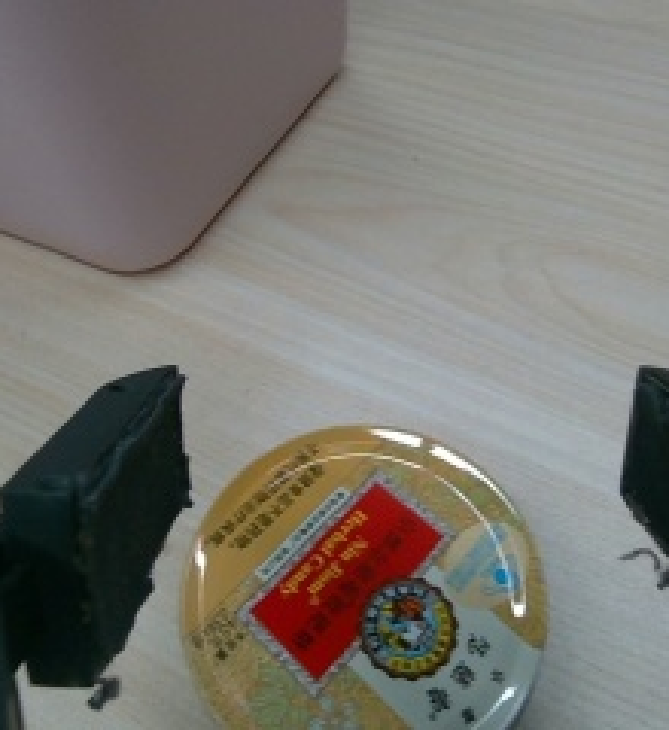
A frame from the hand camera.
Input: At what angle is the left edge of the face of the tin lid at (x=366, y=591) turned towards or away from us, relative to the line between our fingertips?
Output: 2° away.
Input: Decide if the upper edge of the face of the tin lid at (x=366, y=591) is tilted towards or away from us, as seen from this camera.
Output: Away.
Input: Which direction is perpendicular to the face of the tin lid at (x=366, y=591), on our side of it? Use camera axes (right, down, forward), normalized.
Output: [-0.03, -0.56, -0.83]
